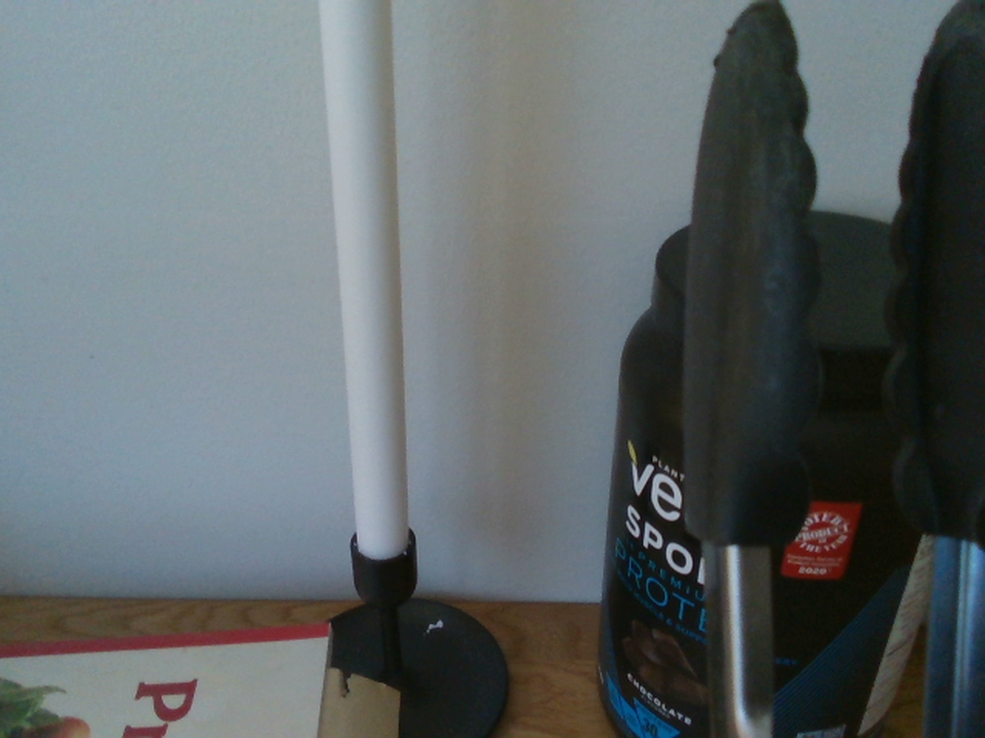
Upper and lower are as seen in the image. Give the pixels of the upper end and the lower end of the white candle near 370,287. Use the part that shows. 352,0 and 386,558
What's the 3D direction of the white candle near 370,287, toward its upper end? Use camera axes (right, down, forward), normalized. [0.01, -0.85, -0.52]
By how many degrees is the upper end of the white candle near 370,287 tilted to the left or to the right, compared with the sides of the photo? left by 4 degrees
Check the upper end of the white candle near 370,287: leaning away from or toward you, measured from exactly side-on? toward
